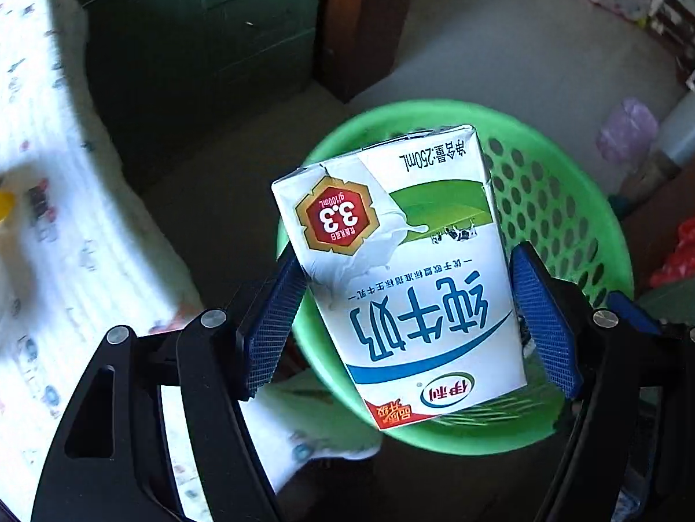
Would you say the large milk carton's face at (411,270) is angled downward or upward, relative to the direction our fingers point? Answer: up
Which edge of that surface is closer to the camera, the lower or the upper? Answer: upper
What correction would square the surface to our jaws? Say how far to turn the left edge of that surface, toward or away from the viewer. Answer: turn it away from the viewer by 6 degrees
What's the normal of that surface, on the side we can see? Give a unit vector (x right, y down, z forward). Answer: (-0.05, 0.32, -0.94)
